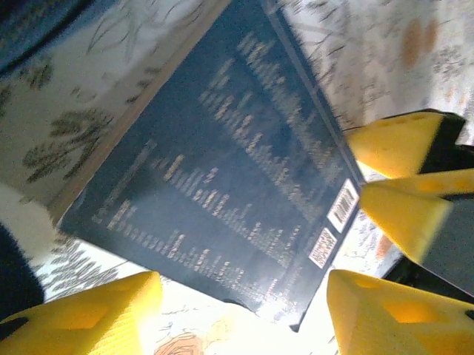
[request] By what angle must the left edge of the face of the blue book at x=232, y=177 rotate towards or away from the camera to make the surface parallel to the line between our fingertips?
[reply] turn it 40° away from the camera
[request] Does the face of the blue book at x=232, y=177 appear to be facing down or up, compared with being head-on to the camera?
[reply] down
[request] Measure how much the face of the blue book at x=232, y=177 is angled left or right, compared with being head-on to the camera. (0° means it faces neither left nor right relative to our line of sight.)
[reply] 39° right
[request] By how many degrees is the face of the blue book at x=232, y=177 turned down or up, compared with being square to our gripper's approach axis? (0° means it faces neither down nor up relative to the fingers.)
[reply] 6° up
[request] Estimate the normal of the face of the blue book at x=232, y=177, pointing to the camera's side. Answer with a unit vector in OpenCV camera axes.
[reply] x=0.63, y=0.25, z=-0.74
